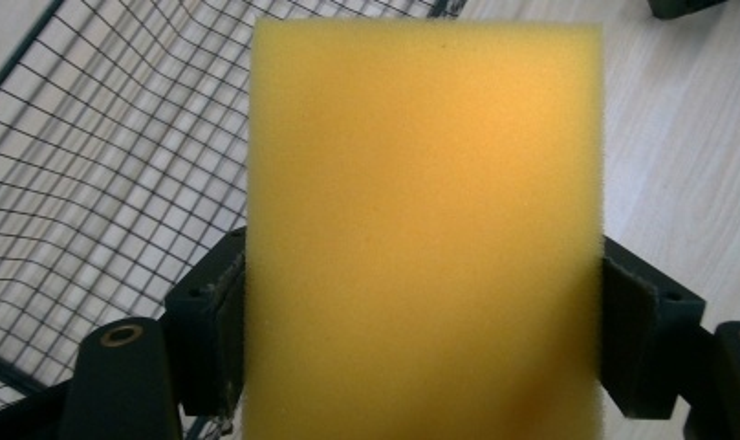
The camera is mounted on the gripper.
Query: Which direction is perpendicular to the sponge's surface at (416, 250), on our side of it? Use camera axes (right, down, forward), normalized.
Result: (0.01, 0.04, -1.00)
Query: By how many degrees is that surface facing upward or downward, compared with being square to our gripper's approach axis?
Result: up by 15 deg
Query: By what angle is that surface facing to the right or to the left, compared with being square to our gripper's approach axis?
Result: right by 1 deg
